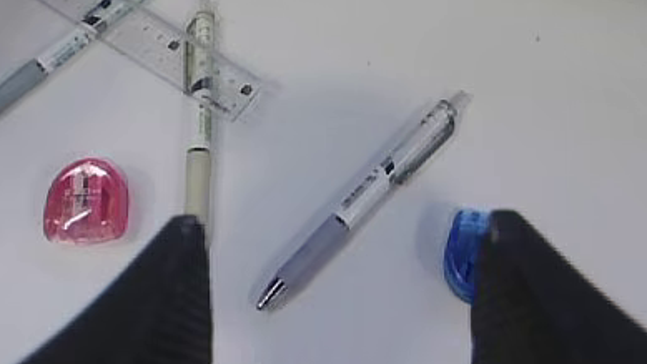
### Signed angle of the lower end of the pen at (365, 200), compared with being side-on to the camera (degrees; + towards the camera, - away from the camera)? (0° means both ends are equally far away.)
14

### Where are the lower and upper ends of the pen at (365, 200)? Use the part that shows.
(257, 309) and (469, 96)

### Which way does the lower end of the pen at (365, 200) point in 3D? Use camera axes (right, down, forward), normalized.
x=-0.70, y=0.68, z=-0.21

